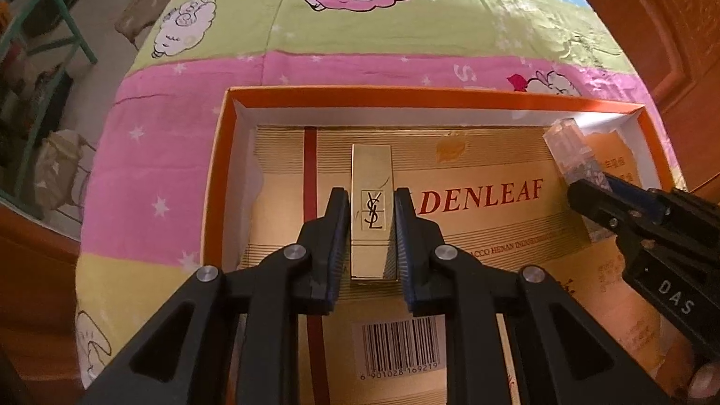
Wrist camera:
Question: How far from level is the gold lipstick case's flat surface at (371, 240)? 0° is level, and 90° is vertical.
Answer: 4°.

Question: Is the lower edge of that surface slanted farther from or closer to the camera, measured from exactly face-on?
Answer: Closer to the camera.

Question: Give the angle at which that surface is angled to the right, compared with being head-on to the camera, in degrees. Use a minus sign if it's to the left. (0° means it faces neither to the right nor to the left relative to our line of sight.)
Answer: 4

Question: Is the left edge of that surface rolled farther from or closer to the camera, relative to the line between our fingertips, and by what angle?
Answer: Closer to the camera by 3°.

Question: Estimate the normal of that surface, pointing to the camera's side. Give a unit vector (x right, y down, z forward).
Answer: [0.03, -0.32, -0.95]

